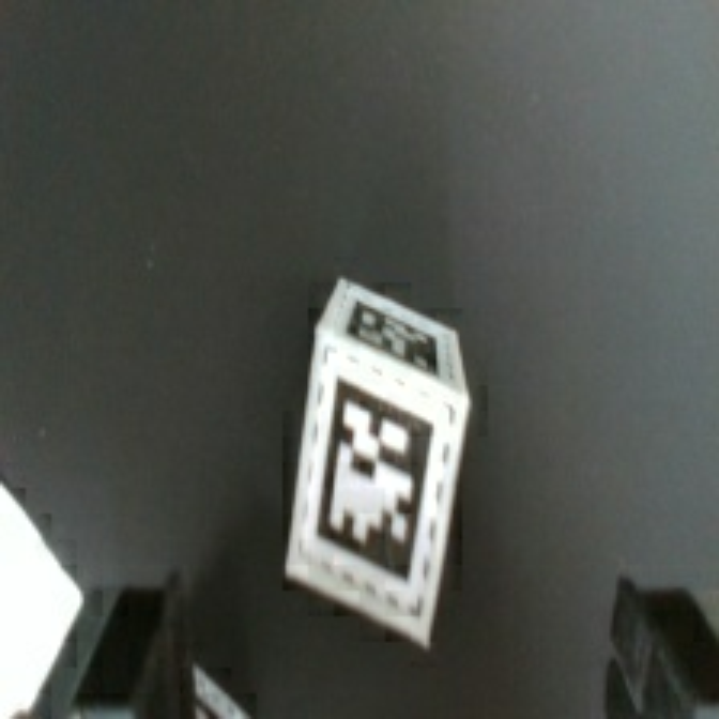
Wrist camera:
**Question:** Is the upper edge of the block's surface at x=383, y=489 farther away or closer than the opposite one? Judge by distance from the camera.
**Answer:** Closer

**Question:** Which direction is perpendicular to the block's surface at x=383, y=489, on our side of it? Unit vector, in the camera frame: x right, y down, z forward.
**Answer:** x=-0.11, y=0.21, z=-0.97

